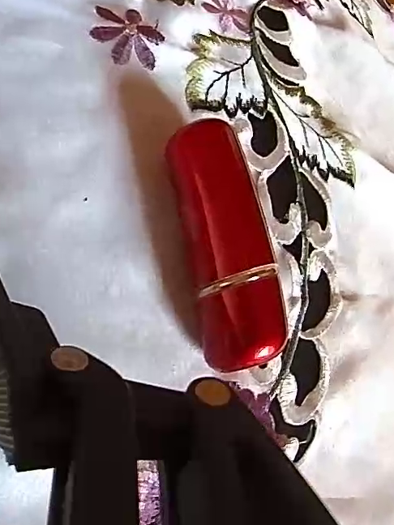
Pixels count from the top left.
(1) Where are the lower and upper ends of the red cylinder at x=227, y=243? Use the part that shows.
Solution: x=249, y=367 and x=192, y=122
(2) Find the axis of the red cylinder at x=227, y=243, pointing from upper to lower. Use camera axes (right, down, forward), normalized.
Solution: (0.25, 0.96, -0.10)
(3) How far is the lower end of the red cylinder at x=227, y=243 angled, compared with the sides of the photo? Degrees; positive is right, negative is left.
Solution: 13
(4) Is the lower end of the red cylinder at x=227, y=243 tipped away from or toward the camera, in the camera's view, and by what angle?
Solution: 7° toward the camera
